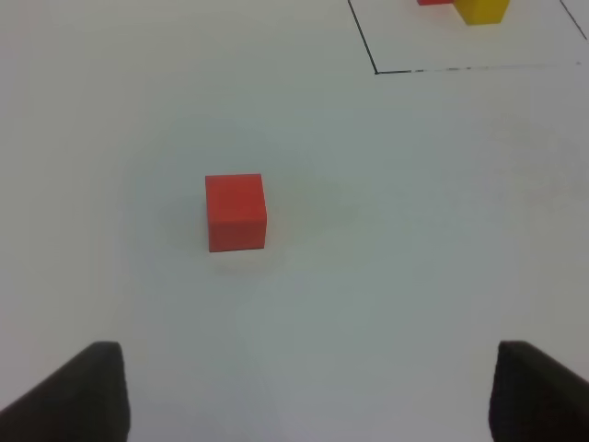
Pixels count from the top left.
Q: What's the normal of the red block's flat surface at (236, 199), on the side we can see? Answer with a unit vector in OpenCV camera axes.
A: x=0.08, y=-0.52, z=-0.85
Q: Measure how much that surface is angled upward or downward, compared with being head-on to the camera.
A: 34 deg up
